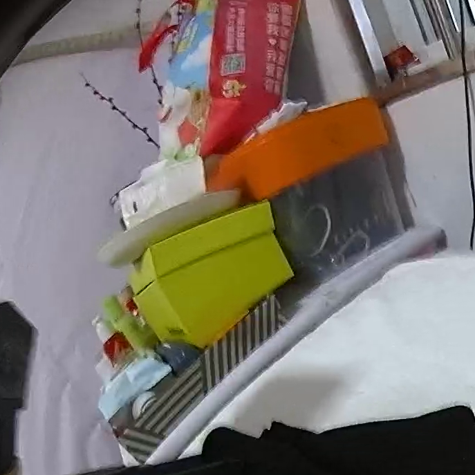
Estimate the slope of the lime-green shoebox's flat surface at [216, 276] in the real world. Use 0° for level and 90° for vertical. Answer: 90 deg.
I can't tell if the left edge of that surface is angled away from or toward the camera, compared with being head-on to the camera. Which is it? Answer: Toward.
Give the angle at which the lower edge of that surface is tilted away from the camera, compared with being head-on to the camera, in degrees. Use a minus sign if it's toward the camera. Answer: -4
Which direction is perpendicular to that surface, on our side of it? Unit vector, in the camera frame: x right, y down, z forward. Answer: x=0.33, y=-0.13, z=-0.93
